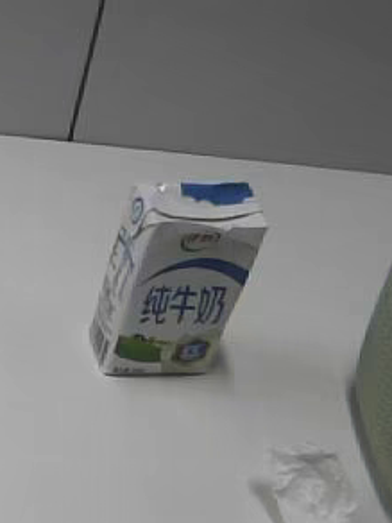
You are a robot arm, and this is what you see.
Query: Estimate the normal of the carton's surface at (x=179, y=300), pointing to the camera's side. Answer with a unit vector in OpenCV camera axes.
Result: x=0.31, y=0.59, z=-0.74
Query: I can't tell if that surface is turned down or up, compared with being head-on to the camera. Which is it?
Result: Down
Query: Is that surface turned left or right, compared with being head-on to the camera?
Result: Right
